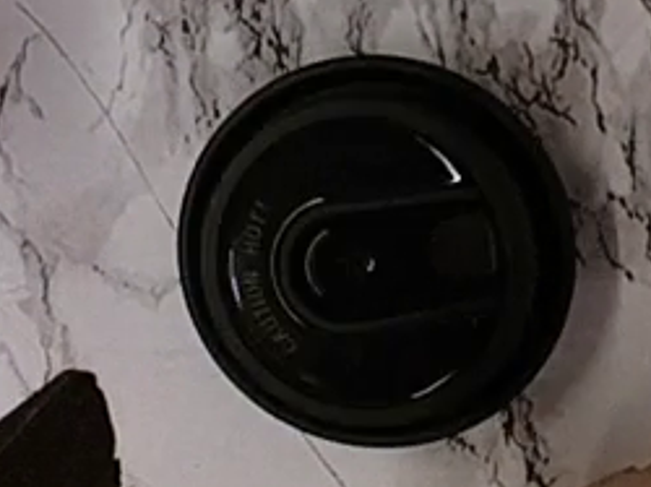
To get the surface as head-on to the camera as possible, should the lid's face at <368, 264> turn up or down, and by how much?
Turn it 12 degrees up
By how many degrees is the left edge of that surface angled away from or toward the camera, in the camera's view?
3 degrees toward the camera
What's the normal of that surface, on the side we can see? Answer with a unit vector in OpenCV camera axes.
x=0.00, y=0.19, z=-0.98
